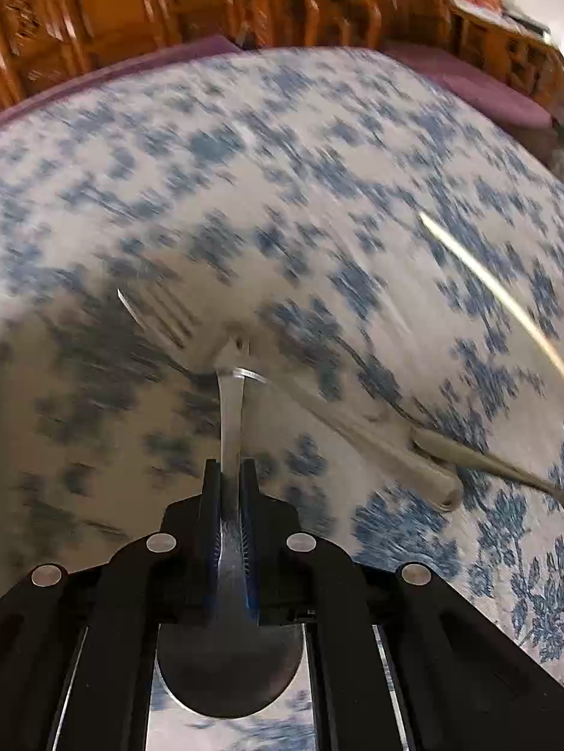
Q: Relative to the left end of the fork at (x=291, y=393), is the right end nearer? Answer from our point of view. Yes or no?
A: yes
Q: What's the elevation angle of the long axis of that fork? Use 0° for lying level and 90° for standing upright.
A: 0 deg
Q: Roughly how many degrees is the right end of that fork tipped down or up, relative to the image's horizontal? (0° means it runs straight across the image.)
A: 30 deg down
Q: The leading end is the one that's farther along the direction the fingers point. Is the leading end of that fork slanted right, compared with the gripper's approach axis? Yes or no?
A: no
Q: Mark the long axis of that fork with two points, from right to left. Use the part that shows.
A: (x=464, y=496) and (x=115, y=293)
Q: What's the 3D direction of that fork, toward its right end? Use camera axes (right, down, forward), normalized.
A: (0.85, 0.48, -0.19)
